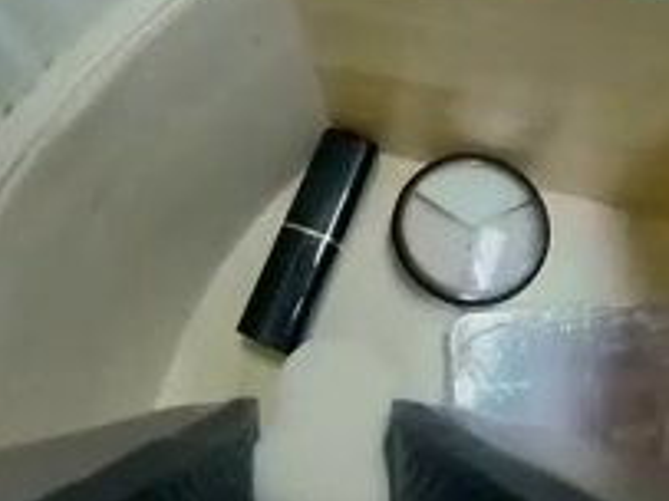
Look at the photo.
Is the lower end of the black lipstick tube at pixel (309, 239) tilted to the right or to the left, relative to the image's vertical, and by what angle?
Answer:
to the left by 23 deg
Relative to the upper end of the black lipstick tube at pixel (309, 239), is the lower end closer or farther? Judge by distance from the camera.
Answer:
closer
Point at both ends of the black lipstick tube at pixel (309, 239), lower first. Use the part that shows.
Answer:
(263, 346) and (354, 134)
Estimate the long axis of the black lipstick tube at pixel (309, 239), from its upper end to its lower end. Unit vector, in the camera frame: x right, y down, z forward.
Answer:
[-0.38, 0.91, -0.18]
